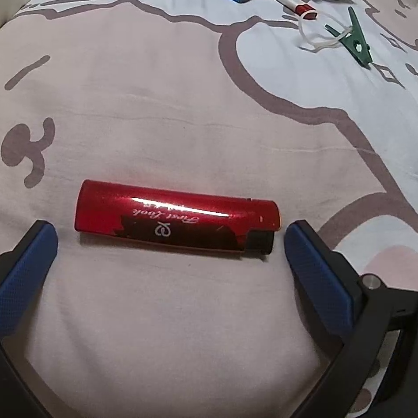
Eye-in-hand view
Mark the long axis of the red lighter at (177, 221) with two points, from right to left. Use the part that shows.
(280, 232) and (76, 202)

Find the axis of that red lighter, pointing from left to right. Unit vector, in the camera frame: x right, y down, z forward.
[0.99, 0.14, 0.11]

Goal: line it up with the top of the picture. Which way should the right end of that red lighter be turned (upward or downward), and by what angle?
Turn it 8 deg up.

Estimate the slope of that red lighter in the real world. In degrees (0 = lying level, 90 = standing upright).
2 deg.

